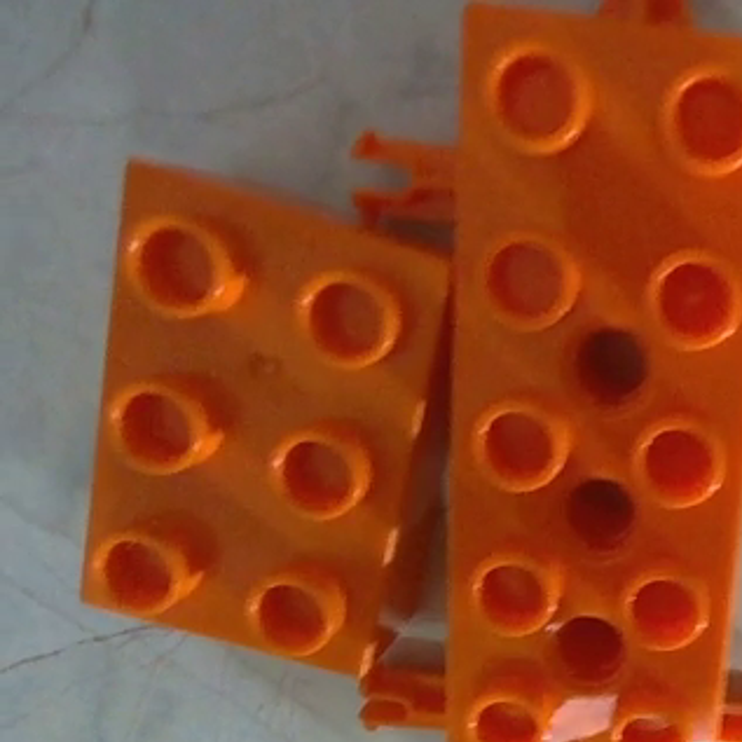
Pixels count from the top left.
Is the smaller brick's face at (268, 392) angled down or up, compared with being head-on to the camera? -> down
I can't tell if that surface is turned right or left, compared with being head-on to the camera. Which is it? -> left
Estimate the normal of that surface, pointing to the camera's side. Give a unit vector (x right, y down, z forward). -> x=-0.32, y=0.12, z=-0.94
